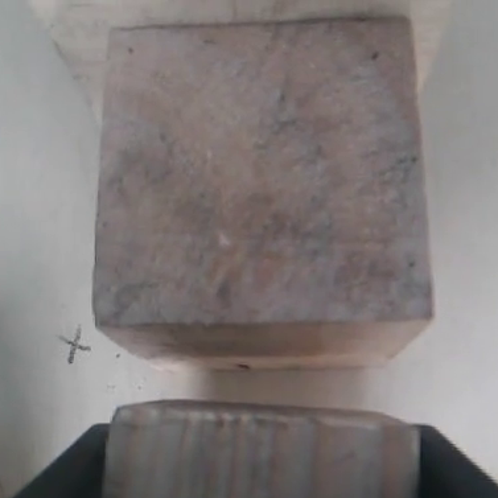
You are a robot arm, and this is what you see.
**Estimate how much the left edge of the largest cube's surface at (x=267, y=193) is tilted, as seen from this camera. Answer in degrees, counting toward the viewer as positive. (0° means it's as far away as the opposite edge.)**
-3

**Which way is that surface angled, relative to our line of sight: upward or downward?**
upward

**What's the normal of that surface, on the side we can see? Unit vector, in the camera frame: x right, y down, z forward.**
[-0.07, -0.32, -0.95]

